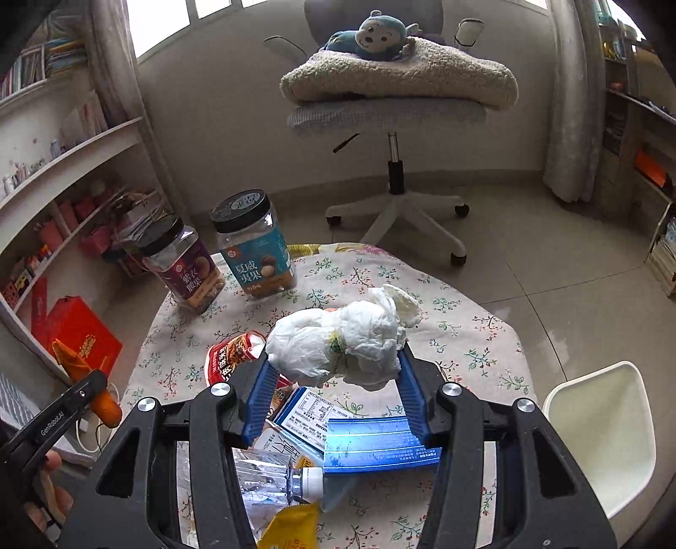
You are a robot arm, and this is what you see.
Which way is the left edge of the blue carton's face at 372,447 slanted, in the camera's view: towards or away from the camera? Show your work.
Normal (right, down, forward): x=0.11, y=-0.87, z=-0.47
Result: Towards.
